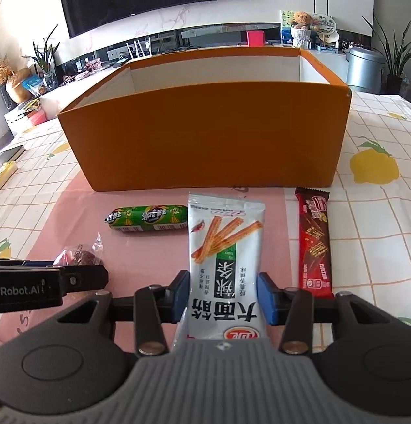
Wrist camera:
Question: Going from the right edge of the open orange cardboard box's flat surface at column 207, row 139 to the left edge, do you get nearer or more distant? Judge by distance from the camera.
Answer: more distant

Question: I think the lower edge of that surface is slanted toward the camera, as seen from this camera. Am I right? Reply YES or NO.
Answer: NO

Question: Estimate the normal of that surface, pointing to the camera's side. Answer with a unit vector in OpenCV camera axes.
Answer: (-0.12, 0.73, -0.67)

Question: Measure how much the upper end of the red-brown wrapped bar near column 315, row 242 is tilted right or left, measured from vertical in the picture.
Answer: 2° left

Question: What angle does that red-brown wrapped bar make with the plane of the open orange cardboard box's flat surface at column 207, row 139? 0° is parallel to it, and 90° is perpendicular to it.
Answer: 82°

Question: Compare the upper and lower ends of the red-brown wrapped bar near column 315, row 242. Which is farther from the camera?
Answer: the upper end

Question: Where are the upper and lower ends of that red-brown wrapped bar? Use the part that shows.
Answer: column 312, row 186 and column 315, row 298

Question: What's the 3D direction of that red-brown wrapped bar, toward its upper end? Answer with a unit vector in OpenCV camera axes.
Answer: (0.25, -0.73, 0.64)

